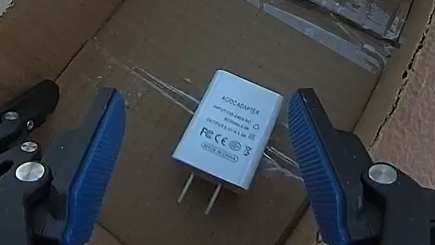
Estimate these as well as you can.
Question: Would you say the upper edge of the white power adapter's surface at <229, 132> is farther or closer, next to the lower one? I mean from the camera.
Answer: farther

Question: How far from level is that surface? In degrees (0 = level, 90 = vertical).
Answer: 7°

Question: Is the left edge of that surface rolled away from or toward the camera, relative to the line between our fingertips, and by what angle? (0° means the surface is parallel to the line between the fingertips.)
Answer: 3° away from the camera

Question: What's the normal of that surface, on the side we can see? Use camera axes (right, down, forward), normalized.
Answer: [-0.02, -0.28, -0.96]

